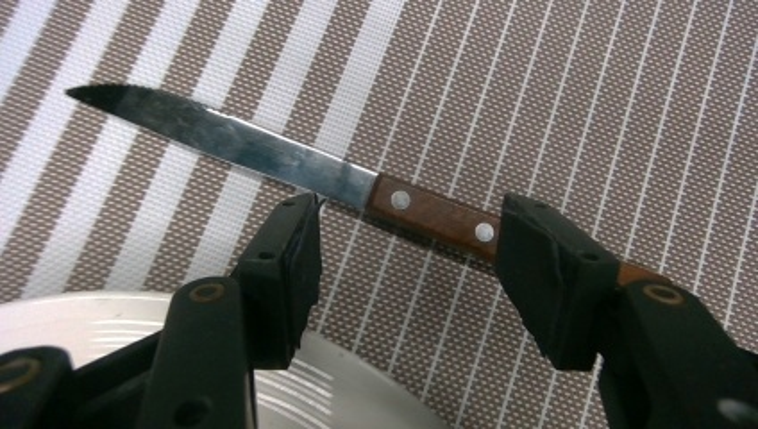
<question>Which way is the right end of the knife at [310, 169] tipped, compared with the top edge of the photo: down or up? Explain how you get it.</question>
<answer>Ends: right [501, 241]; left [71, 79]
Result: Down</answer>
